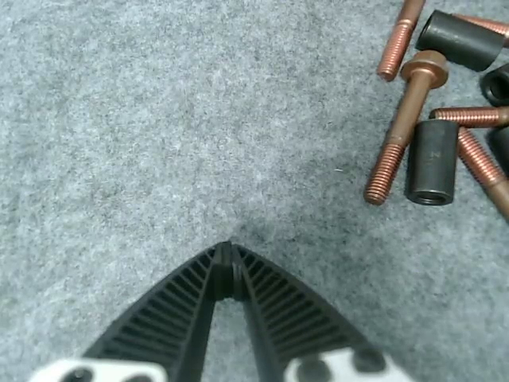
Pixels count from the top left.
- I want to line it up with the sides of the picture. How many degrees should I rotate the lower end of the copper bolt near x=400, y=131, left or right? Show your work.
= Ends: lower x=371, y=203; upper x=433, y=51
Result: turn it right by 22°
